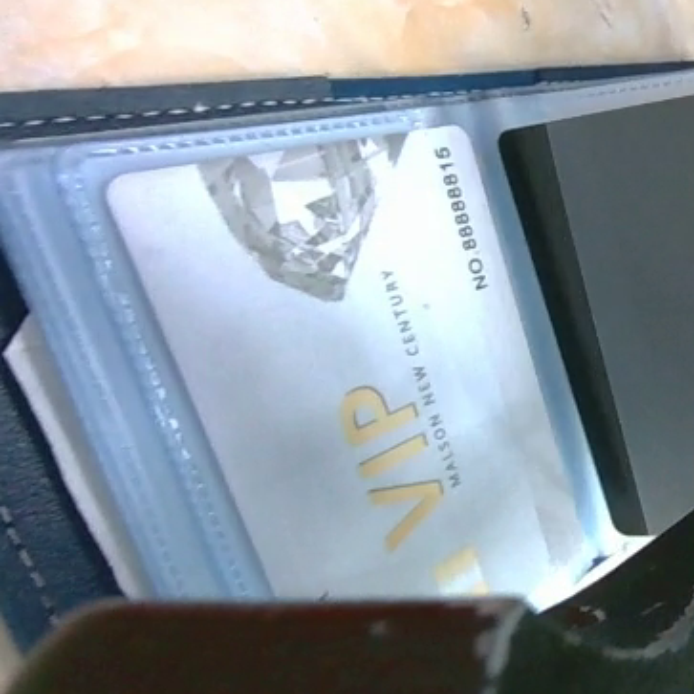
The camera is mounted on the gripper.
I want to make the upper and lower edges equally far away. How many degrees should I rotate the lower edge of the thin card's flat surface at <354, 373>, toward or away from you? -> turn it 2° toward me
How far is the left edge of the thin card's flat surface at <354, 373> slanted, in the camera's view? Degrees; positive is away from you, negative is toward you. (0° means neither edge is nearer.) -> -30
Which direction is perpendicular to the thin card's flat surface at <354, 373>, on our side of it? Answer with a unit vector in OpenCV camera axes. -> x=0.50, y=0.01, z=-0.87
